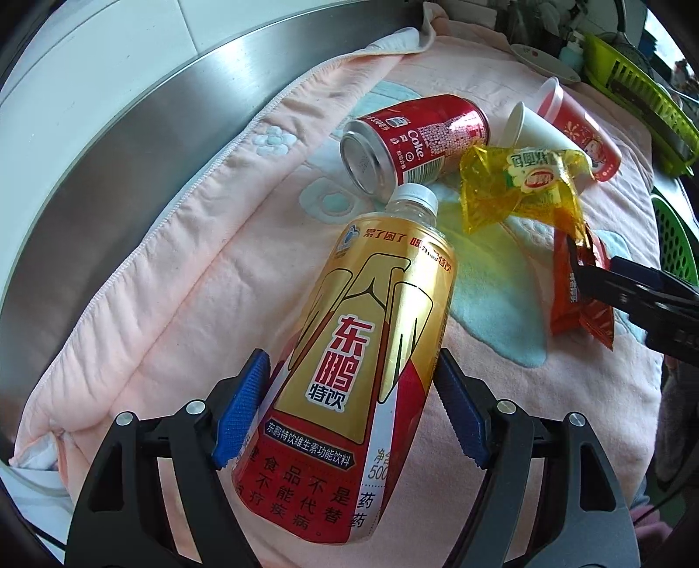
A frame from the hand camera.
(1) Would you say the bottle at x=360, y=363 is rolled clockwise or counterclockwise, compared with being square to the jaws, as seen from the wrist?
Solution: Clockwise
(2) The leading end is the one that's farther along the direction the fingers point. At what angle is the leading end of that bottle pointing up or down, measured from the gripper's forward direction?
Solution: 47° up
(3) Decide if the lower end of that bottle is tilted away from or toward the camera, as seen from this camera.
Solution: Toward
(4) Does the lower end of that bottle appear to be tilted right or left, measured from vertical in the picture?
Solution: Left
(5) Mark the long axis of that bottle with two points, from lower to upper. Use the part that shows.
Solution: x=288, y=533 and x=422, y=185
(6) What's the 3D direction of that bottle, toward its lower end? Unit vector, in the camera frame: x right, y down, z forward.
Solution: [-0.36, 0.83, -0.43]
